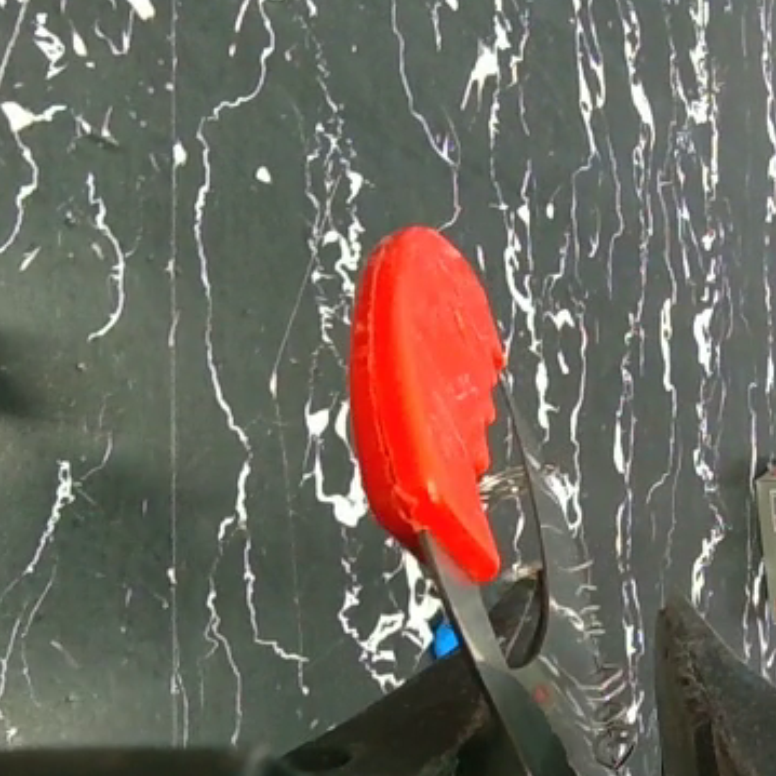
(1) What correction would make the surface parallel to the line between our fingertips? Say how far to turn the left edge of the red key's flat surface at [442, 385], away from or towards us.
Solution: Turn it away from us by 65°.
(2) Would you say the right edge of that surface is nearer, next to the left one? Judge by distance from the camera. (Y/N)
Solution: N
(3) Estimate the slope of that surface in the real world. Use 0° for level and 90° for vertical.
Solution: 26°.
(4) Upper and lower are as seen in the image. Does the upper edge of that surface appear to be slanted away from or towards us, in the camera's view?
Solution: Away.
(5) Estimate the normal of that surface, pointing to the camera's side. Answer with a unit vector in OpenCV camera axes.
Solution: x=0.83, y=-0.39, z=-0.40
